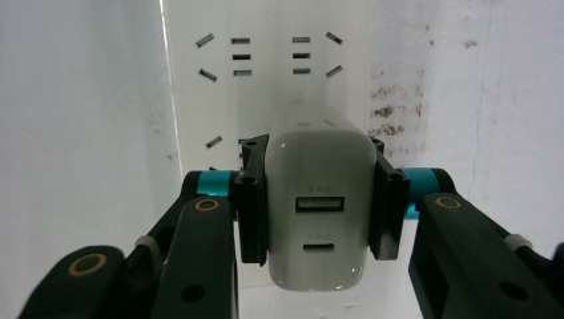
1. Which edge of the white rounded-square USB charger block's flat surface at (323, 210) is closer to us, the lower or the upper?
Upper
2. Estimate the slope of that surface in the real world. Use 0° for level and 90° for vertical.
5 deg
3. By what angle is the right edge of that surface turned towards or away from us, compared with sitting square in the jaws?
Away by 3 deg
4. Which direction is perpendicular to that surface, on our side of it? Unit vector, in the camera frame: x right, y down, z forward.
[0.06, 0.31, -0.95]
